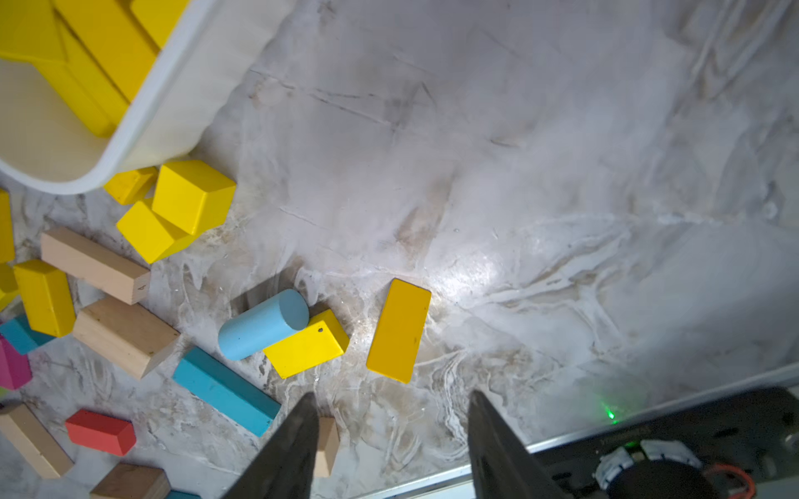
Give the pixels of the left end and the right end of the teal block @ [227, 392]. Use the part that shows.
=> [182, 358] and [271, 423]
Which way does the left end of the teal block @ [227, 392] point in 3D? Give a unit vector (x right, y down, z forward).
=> x=-0.78, y=-0.62, z=-0.12
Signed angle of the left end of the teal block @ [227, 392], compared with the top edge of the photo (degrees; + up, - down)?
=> 36
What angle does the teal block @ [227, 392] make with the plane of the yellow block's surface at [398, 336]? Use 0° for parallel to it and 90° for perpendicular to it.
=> 11°
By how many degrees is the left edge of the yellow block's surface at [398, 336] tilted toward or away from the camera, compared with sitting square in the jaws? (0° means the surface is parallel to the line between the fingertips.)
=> toward by 10°
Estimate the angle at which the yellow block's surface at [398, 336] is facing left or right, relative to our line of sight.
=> right by 11°
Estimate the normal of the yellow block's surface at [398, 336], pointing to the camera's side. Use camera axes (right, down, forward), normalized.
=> x=0.19, y=-0.38, z=-0.91
